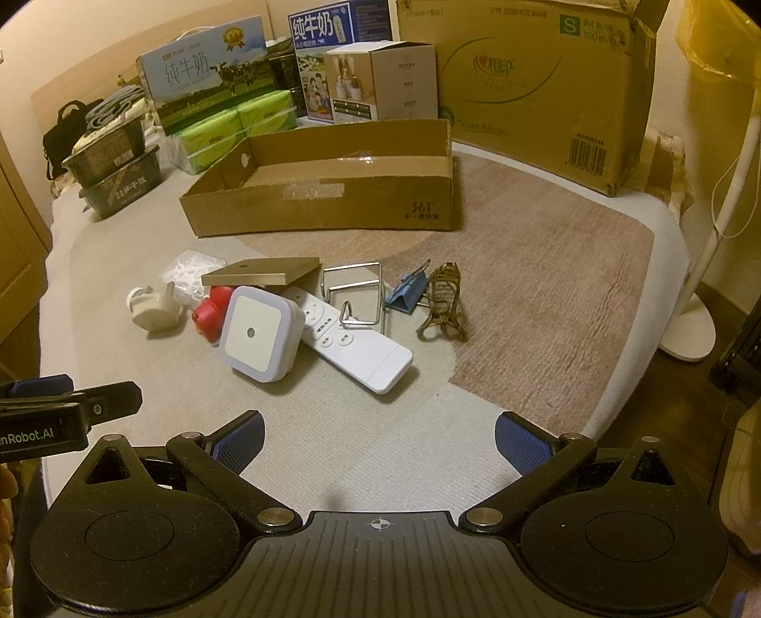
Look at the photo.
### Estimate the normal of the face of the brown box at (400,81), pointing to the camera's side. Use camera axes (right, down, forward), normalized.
x=0.62, y=0.52, z=-0.59

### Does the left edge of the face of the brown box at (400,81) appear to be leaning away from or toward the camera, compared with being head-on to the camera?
toward the camera

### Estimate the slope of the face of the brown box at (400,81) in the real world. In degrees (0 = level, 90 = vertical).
89 degrees

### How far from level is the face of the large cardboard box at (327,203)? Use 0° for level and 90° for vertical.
90 degrees

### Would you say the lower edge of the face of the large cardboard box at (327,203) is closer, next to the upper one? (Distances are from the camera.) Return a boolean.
false

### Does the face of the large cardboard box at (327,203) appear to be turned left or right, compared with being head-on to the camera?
left

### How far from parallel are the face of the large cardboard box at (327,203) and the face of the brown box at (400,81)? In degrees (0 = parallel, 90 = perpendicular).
47 degrees

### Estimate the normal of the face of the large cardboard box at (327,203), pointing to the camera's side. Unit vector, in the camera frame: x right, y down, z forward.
x=-0.14, y=0.74, z=-0.66

